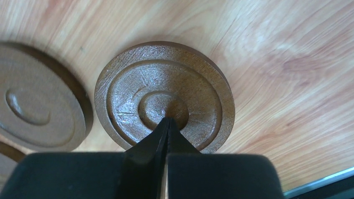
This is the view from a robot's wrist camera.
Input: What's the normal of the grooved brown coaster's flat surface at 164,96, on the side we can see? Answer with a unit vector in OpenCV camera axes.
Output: [-0.12, 0.48, -0.87]
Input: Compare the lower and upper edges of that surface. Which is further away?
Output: Lower
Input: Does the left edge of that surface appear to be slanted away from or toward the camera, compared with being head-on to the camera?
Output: Away
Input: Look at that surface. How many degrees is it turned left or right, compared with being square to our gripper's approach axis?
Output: Left by 7 degrees
